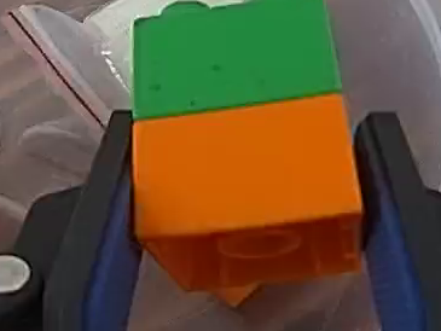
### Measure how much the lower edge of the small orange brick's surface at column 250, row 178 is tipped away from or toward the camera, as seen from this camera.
Toward by 20°

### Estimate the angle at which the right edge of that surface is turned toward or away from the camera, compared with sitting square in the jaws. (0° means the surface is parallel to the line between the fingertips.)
Toward by 7°

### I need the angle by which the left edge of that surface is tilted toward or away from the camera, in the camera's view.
Away by 7°

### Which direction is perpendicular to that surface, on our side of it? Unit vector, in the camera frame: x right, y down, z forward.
[-0.15, -0.36, -0.92]

